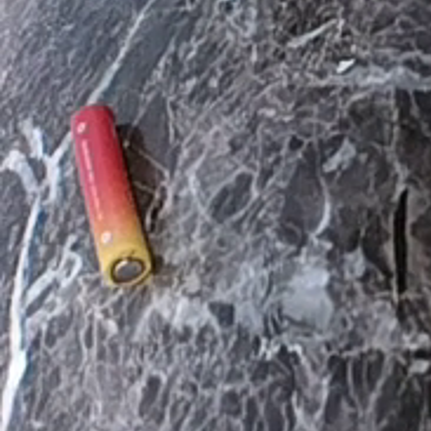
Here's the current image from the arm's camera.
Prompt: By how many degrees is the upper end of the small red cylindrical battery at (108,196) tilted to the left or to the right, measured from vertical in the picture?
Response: to the left by 13°

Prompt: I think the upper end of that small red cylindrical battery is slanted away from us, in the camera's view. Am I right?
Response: yes

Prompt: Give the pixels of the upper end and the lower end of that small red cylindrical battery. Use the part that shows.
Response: (89,106) and (131,285)

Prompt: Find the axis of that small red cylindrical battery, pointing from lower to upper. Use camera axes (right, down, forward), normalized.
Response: [-0.29, -0.73, 0.63]

